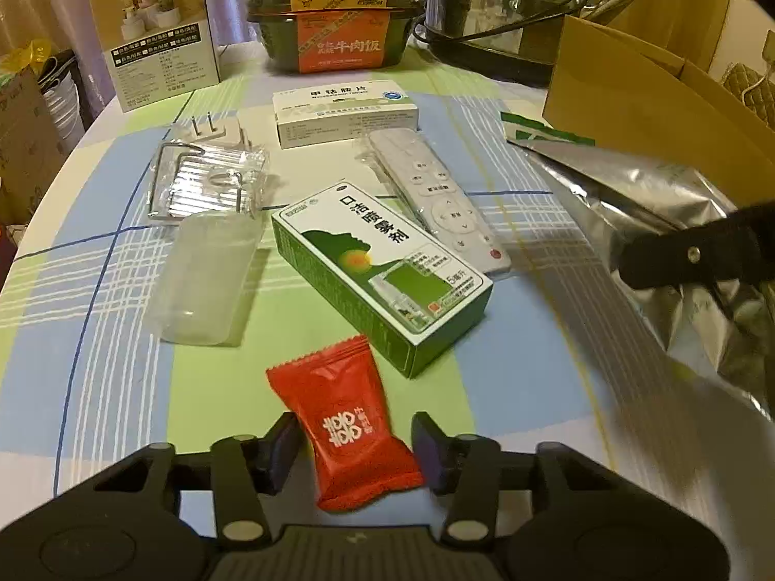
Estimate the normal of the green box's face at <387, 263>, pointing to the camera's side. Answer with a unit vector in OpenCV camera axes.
x=0.05, y=-0.64, z=-0.77

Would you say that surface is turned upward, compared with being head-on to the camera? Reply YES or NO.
YES

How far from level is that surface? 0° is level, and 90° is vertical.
2°

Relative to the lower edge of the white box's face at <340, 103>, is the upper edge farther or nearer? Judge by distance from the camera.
farther

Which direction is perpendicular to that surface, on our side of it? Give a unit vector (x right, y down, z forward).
x=0.07, y=-0.58, z=-0.81

